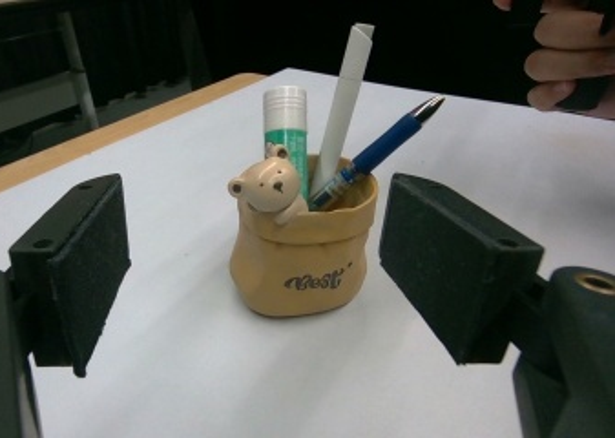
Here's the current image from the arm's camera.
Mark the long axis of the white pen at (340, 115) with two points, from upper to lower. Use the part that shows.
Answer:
(365, 23) and (318, 196)
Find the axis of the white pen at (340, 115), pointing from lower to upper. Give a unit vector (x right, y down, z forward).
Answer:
(0.24, -0.89, -0.38)
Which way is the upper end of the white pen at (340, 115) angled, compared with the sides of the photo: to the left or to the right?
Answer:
right
